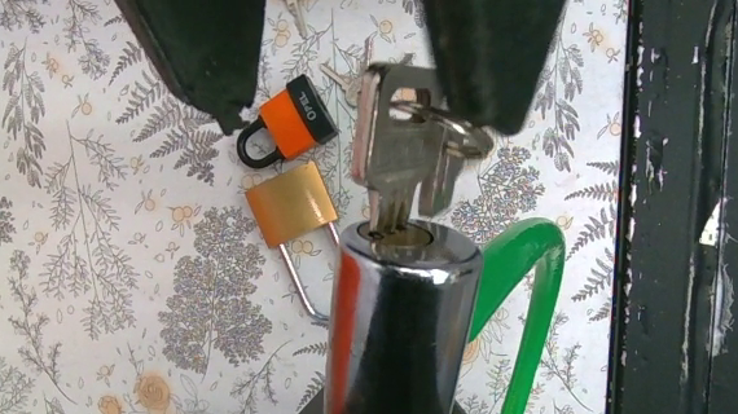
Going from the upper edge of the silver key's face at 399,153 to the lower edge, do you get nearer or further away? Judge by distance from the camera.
further away

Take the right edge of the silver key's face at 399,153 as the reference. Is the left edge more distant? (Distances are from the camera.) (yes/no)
no

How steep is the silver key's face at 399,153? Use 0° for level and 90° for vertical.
42°

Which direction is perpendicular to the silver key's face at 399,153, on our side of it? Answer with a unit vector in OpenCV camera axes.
x=0.47, y=0.26, z=-0.85

